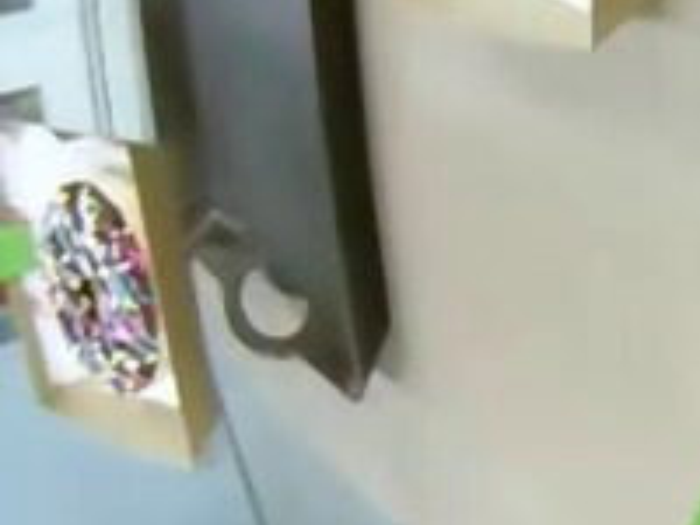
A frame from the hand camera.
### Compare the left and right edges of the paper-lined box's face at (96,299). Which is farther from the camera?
left

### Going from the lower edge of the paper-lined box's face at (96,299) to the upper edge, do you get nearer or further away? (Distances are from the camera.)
nearer

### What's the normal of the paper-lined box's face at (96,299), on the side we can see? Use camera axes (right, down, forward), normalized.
[-0.68, 0.24, -0.70]

